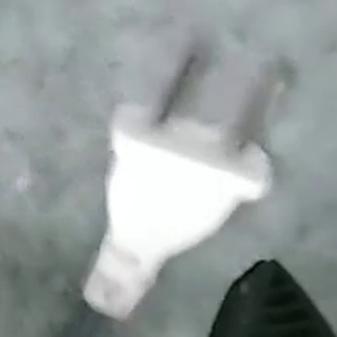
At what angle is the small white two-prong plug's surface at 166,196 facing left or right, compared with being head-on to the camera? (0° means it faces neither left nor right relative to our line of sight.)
right by 1 degree
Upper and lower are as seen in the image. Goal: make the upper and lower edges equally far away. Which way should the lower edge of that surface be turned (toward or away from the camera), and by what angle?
turn it toward the camera by 32 degrees
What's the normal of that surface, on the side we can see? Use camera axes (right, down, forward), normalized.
x=0.02, y=0.50, z=-0.86
